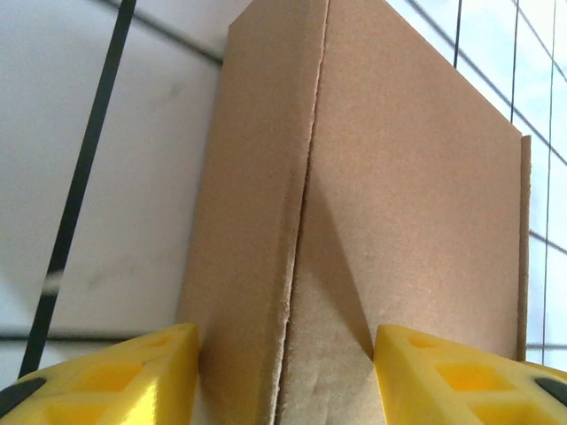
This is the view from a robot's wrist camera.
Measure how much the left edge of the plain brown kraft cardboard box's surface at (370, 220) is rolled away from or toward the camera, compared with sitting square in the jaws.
39 deg toward the camera
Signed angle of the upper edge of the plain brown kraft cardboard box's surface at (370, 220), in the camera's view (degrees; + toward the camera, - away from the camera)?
-7
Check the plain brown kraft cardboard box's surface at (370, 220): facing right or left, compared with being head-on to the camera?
right
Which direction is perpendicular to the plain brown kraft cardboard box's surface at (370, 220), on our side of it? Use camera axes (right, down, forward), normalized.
x=0.63, y=-0.09, z=-0.77
